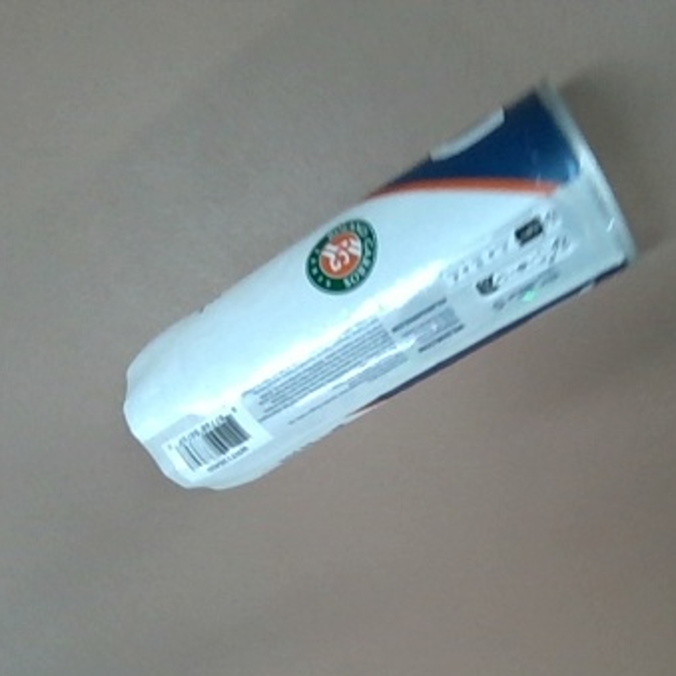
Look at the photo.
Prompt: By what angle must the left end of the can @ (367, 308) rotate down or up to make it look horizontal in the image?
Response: Turn it up by 33°.

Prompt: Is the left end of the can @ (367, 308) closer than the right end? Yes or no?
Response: No.

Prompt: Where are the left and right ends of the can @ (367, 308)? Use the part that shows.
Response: (146, 452) and (596, 161)

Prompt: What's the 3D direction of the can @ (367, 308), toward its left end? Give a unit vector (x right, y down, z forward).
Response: x=-0.80, y=0.51, z=0.31

